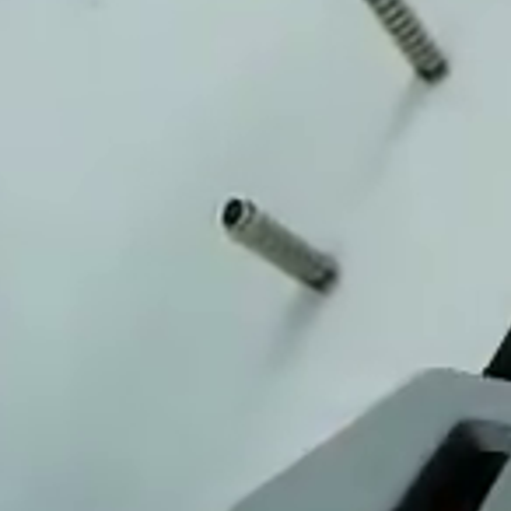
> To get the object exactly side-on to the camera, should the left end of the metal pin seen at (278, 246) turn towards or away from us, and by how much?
turn it away from us by 47°
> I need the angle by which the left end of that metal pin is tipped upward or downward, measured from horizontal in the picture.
up by 33°
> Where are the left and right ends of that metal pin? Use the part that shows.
(223, 208) and (334, 281)
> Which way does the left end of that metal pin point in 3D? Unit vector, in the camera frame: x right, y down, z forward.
x=-0.62, y=-0.33, z=-0.71
